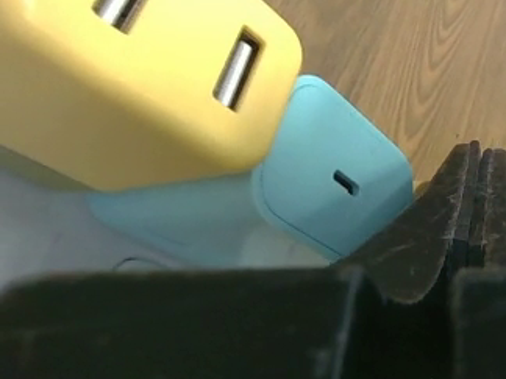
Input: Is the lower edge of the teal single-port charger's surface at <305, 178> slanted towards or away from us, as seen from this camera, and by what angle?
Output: 0 degrees
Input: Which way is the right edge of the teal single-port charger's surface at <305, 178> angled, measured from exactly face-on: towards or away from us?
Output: away from us
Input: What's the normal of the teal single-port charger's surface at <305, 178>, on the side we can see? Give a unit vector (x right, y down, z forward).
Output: [0.68, 0.02, -0.73]
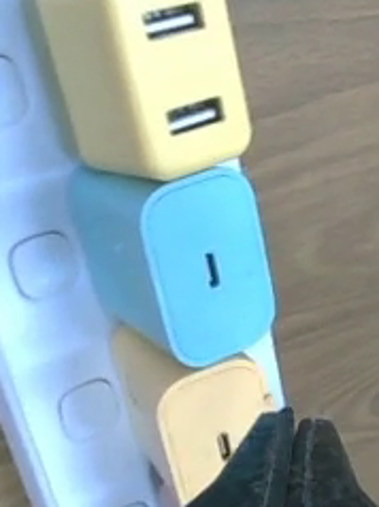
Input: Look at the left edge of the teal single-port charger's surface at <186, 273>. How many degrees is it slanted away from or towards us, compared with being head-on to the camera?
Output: towards us by 29 degrees
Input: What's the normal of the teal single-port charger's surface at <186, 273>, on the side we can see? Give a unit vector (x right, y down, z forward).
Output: [0.47, 0.20, -0.86]
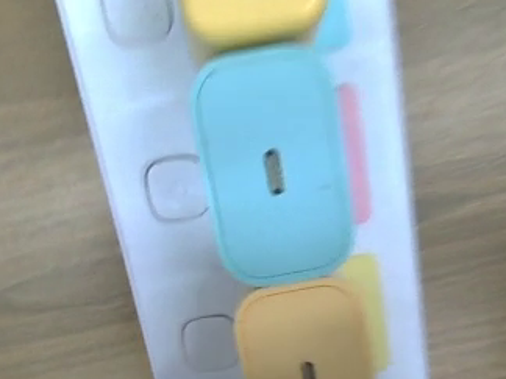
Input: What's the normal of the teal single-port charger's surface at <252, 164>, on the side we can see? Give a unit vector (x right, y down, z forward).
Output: [0.00, 0.02, -1.00]
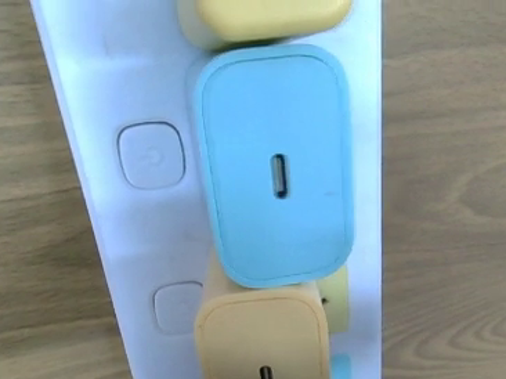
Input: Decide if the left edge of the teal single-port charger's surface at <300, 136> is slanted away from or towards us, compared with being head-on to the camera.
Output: towards us
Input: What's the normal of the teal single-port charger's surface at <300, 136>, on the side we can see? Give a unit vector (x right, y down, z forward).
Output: [0.10, 0.18, -0.98]
